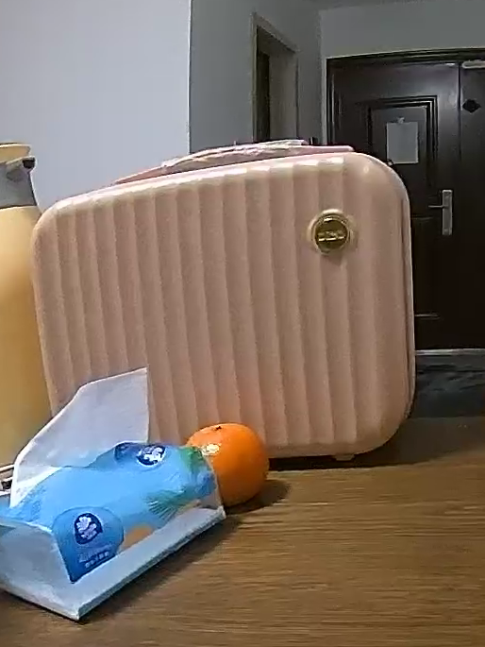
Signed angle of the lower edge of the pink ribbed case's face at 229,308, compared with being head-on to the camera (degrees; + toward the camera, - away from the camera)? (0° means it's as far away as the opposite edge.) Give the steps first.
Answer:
Normal (right, down, forward): x=-0.28, y=0.14, z=-0.95
Result: -7
